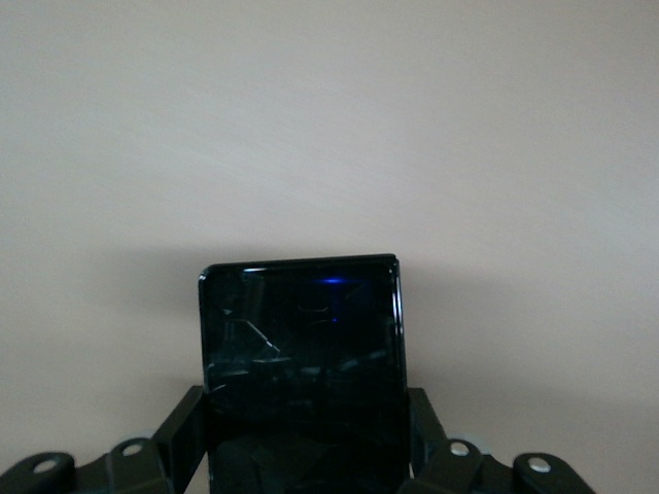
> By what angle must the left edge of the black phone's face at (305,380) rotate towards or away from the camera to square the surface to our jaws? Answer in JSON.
{"turn": "towards", "degrees": 2}
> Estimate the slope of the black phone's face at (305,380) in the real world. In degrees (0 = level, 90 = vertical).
8 degrees
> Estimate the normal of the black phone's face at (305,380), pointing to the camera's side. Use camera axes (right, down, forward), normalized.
x=-0.05, y=-0.03, z=-1.00
